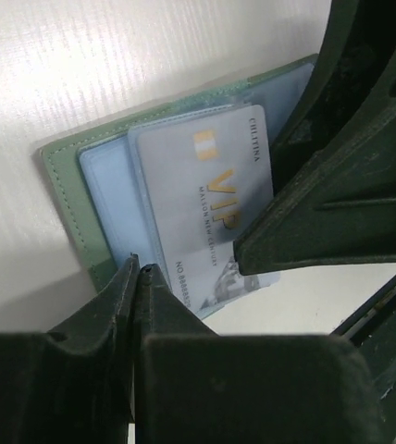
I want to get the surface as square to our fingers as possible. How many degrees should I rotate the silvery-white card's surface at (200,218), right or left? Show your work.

Normal (right, down, forward): x=0.32, y=0.27, z=-0.91
Fingers: x=-0.07, y=-0.76, z=0.65
Result: turn it 15° left

